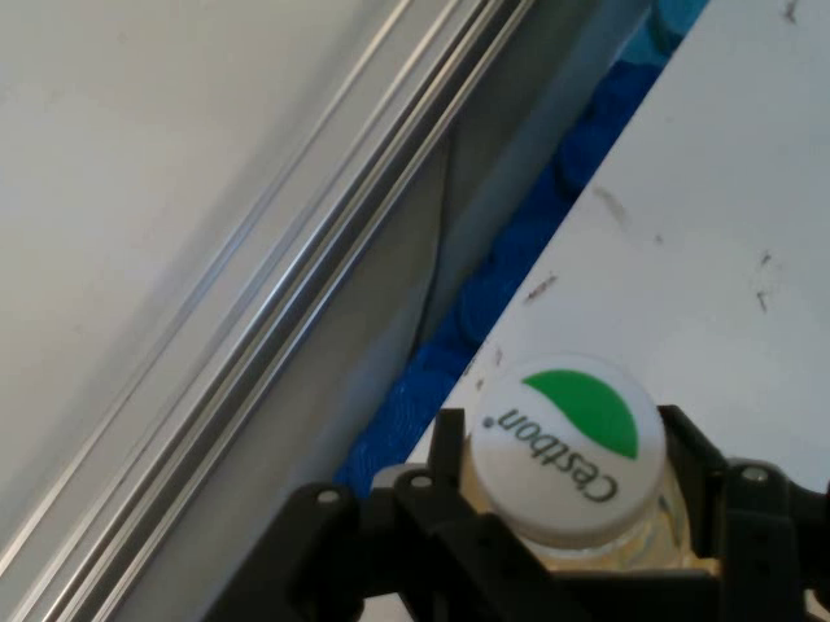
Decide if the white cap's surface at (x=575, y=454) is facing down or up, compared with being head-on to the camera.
Up.
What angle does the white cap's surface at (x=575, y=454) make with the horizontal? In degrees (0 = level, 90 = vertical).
22°.
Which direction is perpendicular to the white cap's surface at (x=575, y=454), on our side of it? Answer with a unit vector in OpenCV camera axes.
x=-0.17, y=-0.64, z=-0.75
